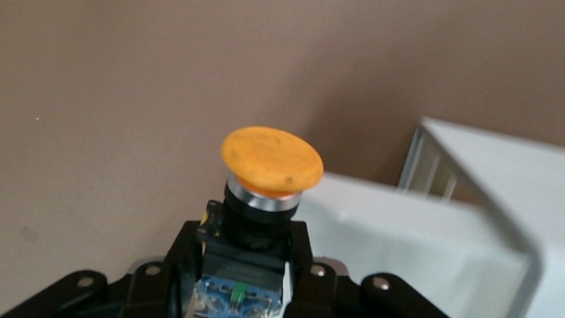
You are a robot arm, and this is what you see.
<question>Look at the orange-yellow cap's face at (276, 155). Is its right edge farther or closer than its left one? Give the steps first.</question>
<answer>Normal (right, down, forward): (0.17, -0.78, -0.60)
Result: Farther.</answer>
